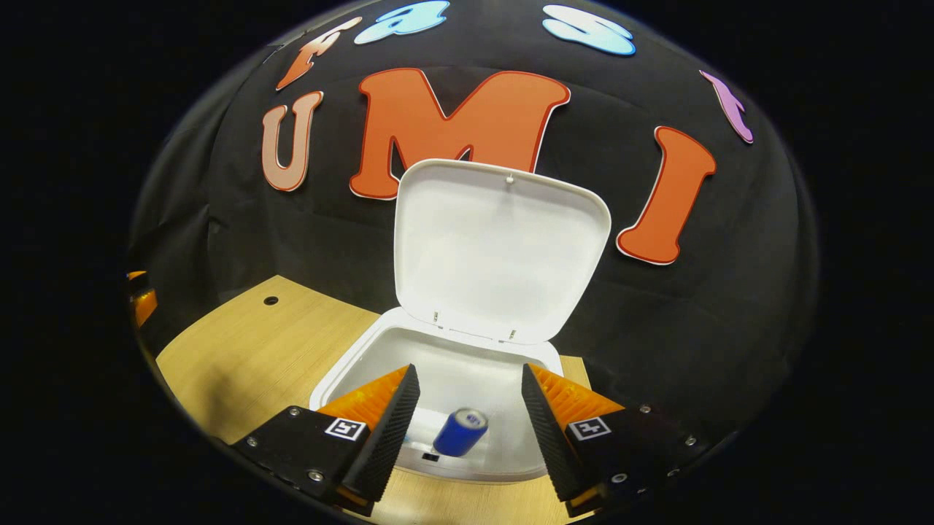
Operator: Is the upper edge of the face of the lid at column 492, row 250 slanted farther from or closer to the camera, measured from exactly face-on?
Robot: closer to the camera
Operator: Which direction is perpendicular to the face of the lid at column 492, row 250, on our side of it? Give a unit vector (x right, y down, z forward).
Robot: (-0.20, 0.41, -0.89)
